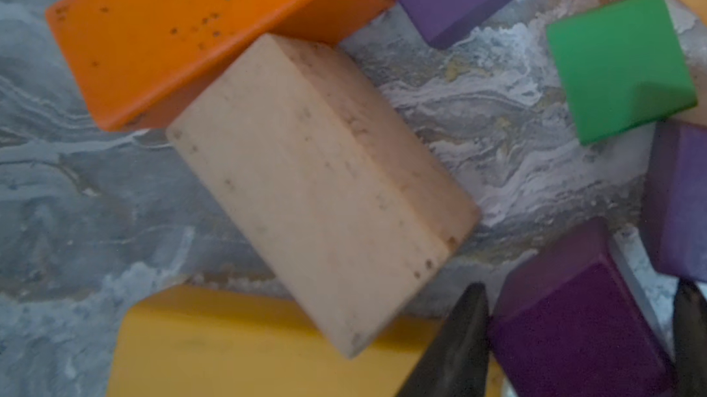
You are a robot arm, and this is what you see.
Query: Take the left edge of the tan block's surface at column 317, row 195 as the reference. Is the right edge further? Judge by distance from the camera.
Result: No.
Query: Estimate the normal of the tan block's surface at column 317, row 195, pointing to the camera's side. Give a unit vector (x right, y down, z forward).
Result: x=-0.45, y=0.19, z=-0.87
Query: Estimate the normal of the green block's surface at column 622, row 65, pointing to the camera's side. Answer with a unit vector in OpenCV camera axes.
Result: x=-0.46, y=0.21, z=-0.86
